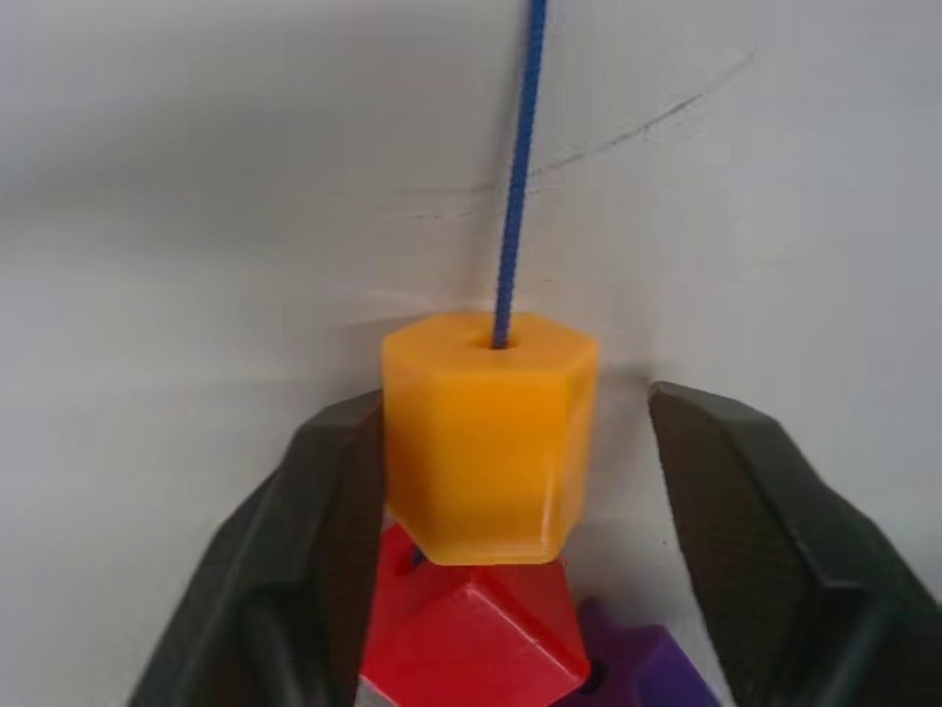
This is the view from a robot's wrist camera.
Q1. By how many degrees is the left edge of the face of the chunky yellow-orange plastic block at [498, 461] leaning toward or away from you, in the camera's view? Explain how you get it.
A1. Normal (right, down, forward): (0.04, 0.28, -0.96)
Result: 5 degrees toward

